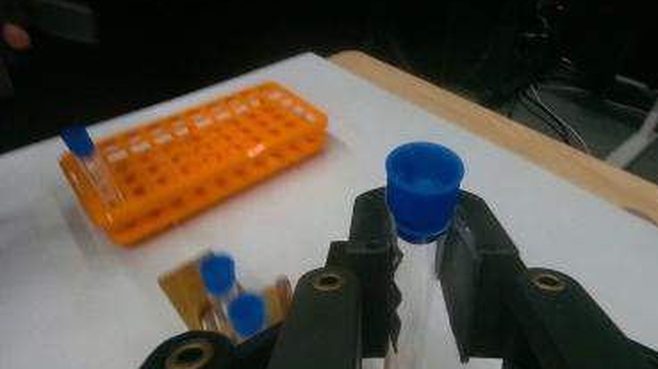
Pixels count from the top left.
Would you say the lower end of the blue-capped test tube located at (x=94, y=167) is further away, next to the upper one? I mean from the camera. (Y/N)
Y
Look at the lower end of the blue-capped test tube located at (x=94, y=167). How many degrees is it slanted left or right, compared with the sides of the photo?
Right by 30 degrees
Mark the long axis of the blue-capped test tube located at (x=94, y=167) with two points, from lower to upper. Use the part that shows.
(x=115, y=204) and (x=71, y=127)
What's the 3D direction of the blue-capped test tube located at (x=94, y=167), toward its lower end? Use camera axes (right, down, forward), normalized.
x=-0.04, y=0.69, z=0.73
